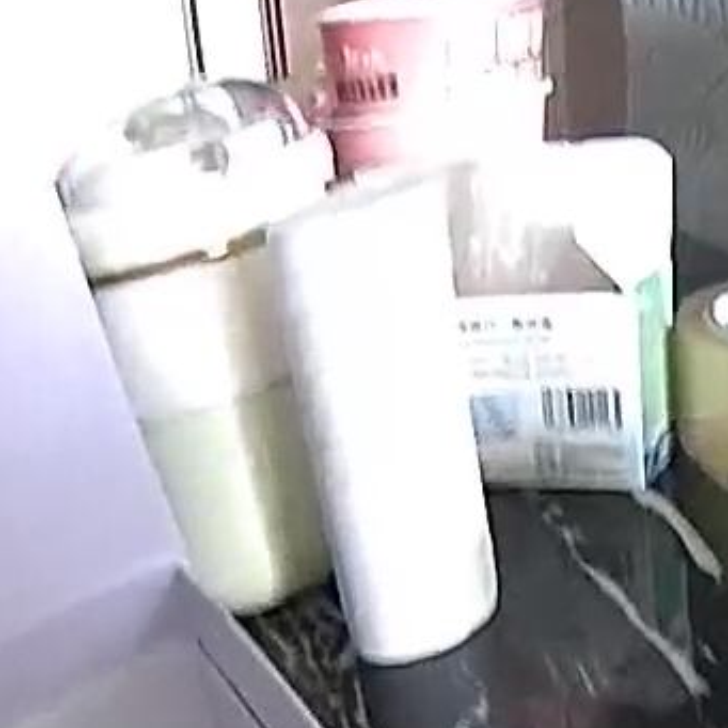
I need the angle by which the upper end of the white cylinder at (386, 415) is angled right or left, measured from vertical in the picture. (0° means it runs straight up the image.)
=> 10° left
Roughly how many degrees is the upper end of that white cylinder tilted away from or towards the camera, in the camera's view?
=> 20° towards
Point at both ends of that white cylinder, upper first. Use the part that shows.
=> (350, 177) and (432, 654)
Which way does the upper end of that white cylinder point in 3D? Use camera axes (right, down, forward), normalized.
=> (-0.19, -0.94, -0.29)
